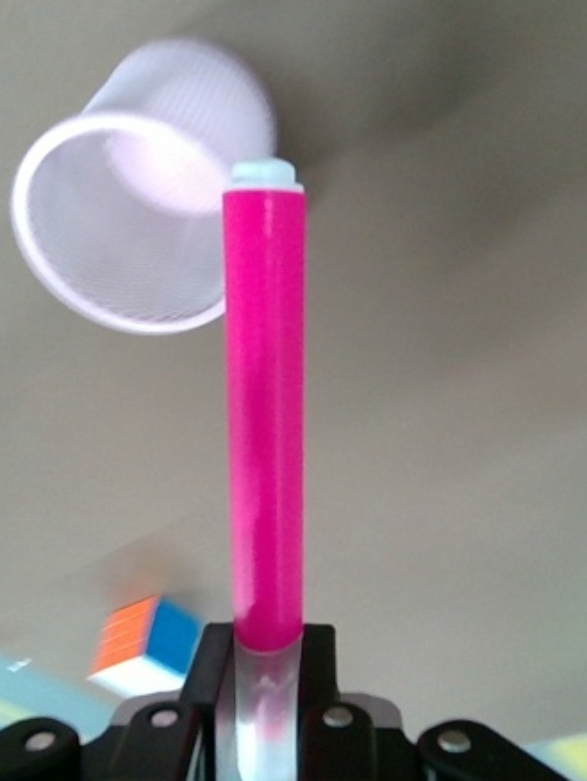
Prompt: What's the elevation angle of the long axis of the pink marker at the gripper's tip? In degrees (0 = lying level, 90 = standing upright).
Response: 21 degrees.

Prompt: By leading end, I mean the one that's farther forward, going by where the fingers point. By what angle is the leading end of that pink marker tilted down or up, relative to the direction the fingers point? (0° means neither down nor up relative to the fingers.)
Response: 72 degrees down.

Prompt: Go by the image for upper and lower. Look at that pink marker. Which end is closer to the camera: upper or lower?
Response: The upper end.

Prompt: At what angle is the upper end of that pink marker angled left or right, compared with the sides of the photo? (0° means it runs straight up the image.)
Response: 1 degree left.

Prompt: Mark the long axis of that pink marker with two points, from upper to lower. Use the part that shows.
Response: (x=262, y=159) and (x=269, y=651)

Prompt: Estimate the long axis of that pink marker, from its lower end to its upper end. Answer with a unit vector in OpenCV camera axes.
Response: [0.00, -0.93, -0.37]

